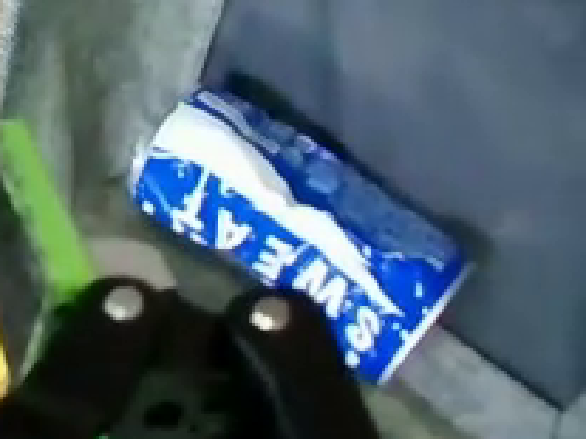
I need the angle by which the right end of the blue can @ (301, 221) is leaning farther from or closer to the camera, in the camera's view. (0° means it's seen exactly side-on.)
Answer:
Closer by 7 degrees.
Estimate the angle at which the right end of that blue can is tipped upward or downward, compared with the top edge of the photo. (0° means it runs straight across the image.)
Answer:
Down by 35 degrees.
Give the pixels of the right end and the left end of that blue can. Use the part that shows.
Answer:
(438, 317) and (162, 124)
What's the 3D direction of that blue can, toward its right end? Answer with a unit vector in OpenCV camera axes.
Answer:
x=0.82, y=0.56, z=-0.13
